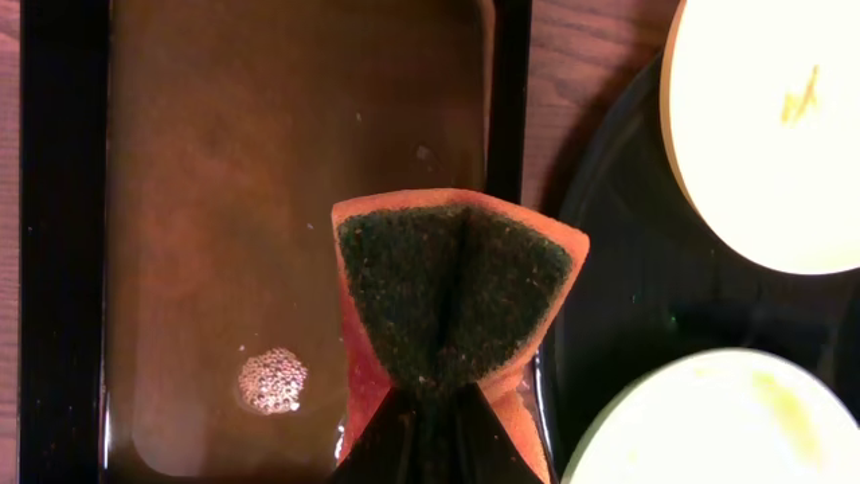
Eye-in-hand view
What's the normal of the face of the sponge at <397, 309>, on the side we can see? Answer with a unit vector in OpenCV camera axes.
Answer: [0.03, 0.09, -1.00]
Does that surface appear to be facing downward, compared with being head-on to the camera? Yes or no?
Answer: yes
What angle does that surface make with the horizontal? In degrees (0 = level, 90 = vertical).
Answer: 4°
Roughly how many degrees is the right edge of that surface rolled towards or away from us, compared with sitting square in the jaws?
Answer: away by 2°
